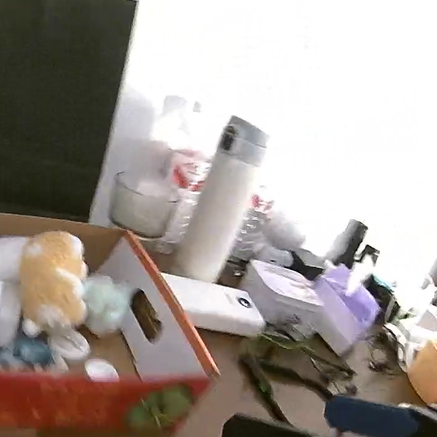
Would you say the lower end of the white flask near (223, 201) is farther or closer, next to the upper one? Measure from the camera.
Farther.
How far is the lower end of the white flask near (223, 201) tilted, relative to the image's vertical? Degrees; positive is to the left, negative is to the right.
20
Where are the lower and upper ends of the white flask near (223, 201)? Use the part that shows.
(191, 280) and (250, 122)
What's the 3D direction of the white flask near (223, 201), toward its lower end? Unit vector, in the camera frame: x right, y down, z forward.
x=-0.37, y=0.87, z=0.33
